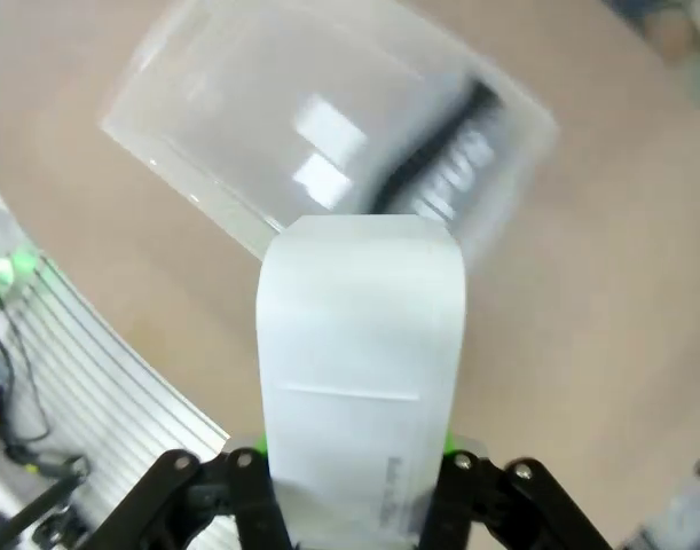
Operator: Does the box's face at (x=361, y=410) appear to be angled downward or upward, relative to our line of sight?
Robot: down
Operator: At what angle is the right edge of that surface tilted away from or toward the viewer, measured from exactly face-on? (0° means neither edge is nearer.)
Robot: 4° toward
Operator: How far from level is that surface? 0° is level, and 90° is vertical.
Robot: 8°
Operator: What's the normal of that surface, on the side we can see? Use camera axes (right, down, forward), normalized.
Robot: x=-0.08, y=0.23, z=-0.97
